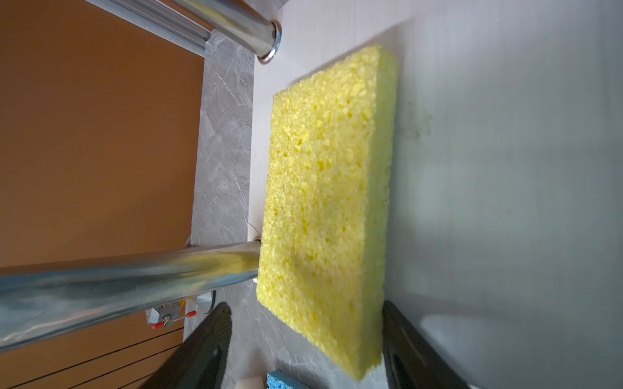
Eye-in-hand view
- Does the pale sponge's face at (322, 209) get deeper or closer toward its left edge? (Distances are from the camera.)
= Deeper
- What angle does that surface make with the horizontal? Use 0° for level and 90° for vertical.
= 1 degree
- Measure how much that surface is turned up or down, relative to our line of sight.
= 0 degrees
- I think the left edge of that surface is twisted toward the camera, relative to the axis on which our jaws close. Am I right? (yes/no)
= No
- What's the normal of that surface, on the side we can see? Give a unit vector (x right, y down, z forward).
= [-0.69, -0.05, -0.72]
